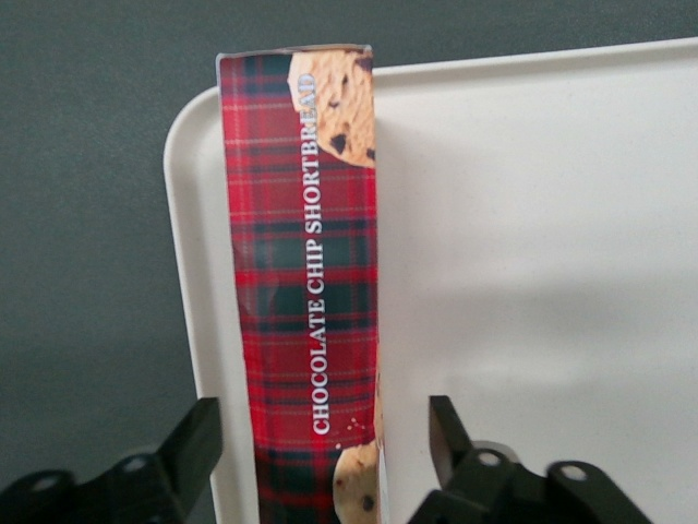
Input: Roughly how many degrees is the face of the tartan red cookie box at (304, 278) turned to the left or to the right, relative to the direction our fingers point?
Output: 0°
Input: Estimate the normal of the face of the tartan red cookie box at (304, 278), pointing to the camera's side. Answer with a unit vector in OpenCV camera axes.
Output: [0.00, 0.10, -1.00]
